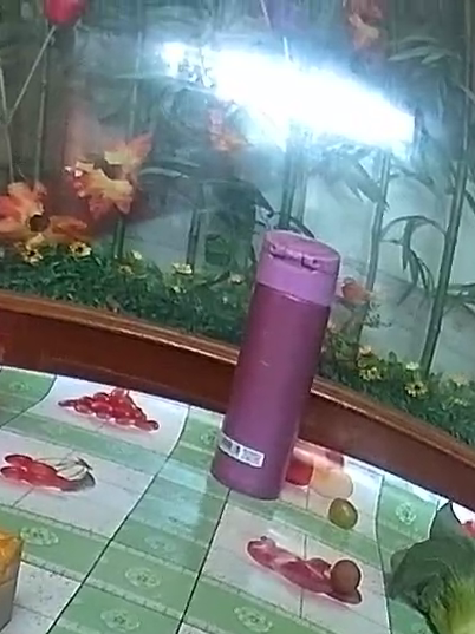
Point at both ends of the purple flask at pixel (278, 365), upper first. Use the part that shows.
(301, 236) and (246, 494)
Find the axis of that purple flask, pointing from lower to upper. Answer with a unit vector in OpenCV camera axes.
x=0.23, y=-0.97, z=-0.11
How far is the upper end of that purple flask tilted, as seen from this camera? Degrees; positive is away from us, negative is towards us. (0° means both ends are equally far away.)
-9
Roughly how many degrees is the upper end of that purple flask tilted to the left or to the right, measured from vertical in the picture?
12° to the right.
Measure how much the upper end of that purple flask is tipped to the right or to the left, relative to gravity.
2° to the left.
